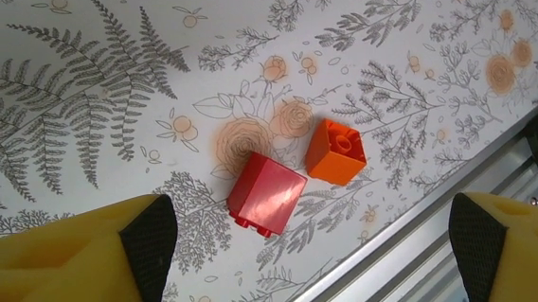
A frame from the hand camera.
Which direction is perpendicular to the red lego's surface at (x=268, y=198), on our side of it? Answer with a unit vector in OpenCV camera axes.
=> (0.31, 0.12, -0.94)
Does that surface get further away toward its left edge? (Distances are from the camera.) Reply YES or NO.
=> NO
